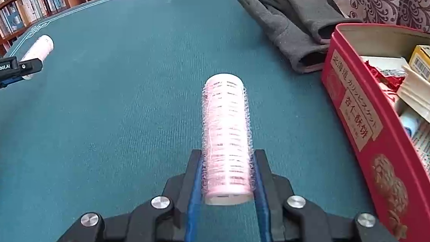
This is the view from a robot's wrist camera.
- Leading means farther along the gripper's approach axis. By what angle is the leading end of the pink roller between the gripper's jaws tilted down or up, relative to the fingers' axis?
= 35 deg up.
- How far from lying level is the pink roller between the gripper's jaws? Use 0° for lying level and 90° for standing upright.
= 5 deg.
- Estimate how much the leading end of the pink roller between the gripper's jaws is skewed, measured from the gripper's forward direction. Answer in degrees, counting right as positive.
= -2
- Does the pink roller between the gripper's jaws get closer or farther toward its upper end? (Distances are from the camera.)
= Farther.
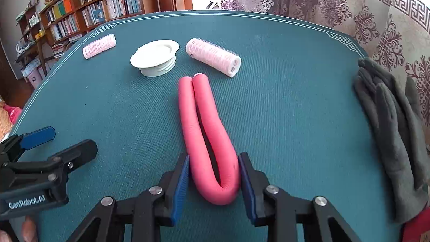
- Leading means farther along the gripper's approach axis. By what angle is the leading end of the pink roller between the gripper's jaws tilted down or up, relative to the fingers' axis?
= 39 deg up.
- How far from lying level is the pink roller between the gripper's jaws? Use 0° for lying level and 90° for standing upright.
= 2 deg.
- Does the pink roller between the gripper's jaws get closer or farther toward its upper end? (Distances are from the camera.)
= Farther.
